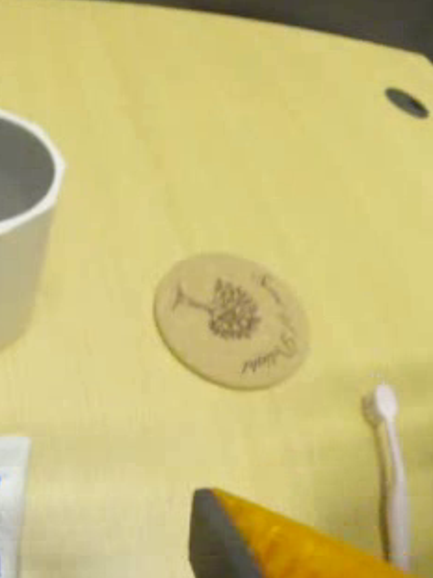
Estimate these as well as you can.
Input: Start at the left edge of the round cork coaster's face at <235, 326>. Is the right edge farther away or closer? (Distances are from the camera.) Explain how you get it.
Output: Normal (right, down, forward): (0.35, -0.56, -0.75)
Result: farther away
